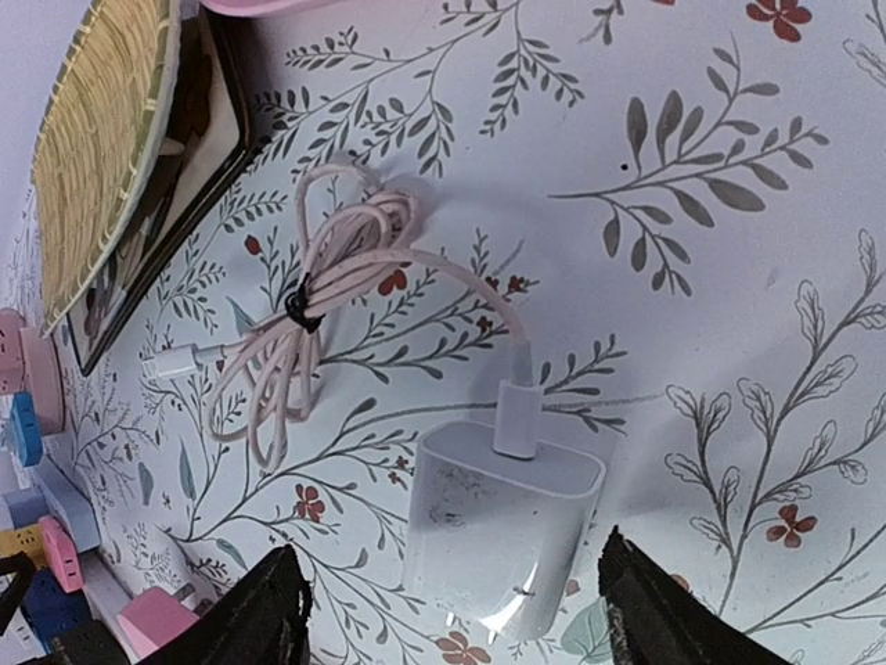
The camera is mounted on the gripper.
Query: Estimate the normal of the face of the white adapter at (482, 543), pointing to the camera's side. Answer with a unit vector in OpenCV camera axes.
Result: [-0.45, 0.09, -0.89]
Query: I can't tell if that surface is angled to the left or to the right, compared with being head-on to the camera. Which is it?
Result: Left.
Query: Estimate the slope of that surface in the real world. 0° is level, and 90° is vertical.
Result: 2 deg.
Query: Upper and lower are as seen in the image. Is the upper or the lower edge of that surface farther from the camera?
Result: Lower.
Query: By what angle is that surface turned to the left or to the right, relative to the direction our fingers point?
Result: 28 deg left.
